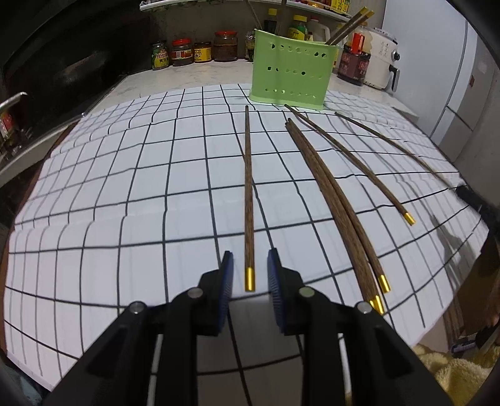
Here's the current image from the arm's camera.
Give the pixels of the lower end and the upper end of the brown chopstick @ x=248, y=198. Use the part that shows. x=250, y=291 and x=246, y=105
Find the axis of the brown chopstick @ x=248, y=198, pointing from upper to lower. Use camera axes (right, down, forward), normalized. (0.02, 0.78, -0.63)
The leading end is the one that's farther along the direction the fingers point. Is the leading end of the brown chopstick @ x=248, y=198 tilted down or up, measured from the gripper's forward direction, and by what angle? 38 deg up
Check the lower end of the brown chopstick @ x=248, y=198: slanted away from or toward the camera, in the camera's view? toward the camera
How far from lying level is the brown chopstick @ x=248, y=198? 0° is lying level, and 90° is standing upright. 1 deg
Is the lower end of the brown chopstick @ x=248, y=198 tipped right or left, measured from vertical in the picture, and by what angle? 1 deg right
